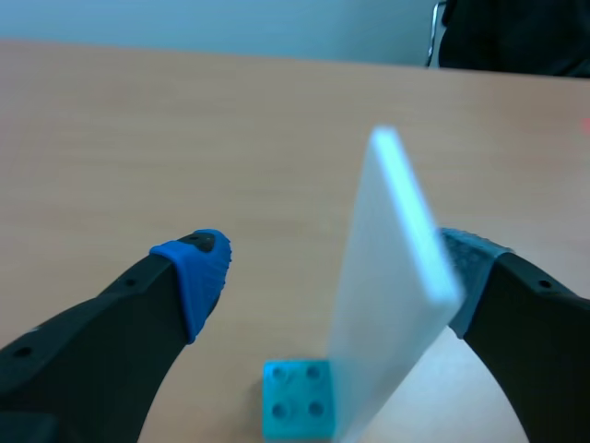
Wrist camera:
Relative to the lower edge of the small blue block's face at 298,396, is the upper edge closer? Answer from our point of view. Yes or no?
No.
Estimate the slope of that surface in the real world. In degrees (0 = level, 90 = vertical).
1°.
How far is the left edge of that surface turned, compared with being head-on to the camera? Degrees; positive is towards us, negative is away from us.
3
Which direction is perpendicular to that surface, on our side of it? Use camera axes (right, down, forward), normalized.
[0.04, -0.65, -0.76]
